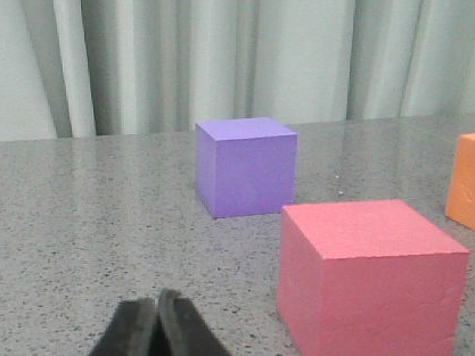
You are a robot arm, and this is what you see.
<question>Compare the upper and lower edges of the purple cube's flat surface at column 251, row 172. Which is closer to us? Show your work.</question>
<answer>Normal (right, down, forward): x=0.29, y=0.32, z=-0.90
Result: Upper</answer>
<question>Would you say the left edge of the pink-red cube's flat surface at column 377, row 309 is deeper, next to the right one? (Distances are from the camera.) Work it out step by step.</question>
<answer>Normal (right, down, forward): x=0.18, y=0.32, z=-0.93
Result: No</answer>
